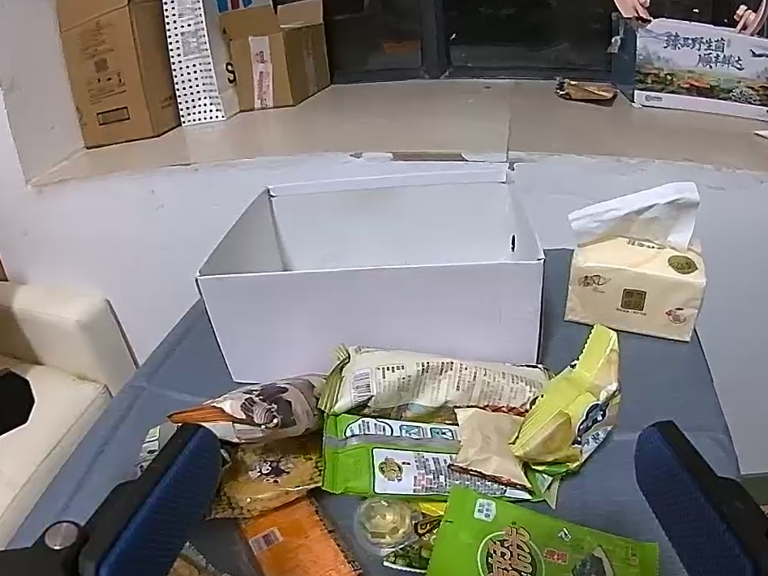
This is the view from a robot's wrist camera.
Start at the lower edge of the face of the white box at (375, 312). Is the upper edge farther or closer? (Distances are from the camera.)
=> closer
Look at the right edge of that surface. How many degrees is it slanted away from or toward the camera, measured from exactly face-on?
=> toward by 8°
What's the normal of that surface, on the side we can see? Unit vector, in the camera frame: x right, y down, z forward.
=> x=-0.09, y=0.55, z=-0.83
